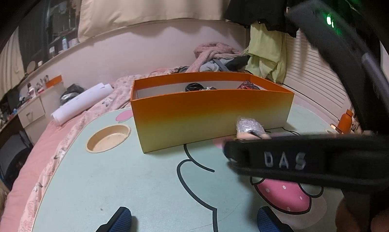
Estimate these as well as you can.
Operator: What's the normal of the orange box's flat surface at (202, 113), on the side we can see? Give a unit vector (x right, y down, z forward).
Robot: x=0.32, y=0.44, z=-0.84
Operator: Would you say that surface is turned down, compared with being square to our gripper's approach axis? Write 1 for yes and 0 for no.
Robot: 1
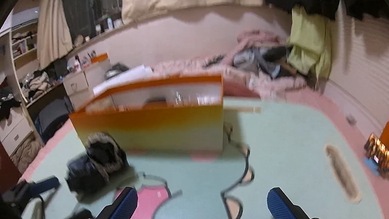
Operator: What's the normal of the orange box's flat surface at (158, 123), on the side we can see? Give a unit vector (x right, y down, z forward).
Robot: x=-0.18, y=0.49, z=-0.86
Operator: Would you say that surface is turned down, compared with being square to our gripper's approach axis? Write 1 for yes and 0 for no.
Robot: 1
